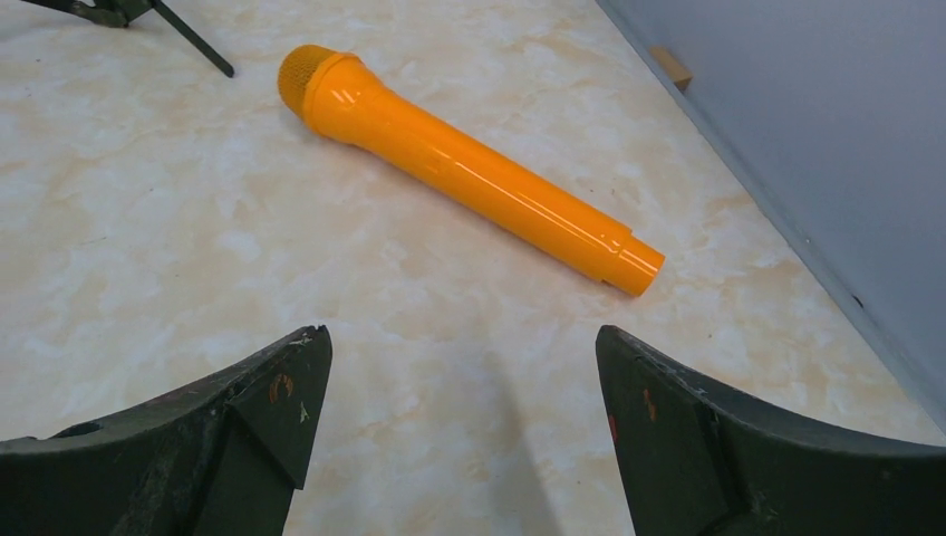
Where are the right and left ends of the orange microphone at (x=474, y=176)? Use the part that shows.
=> (x=652, y=282) and (x=281, y=62)
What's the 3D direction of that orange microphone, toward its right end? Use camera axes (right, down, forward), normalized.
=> (0.84, 0.53, -0.16)
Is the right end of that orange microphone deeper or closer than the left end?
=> closer
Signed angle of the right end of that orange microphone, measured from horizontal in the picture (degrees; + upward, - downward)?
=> -31
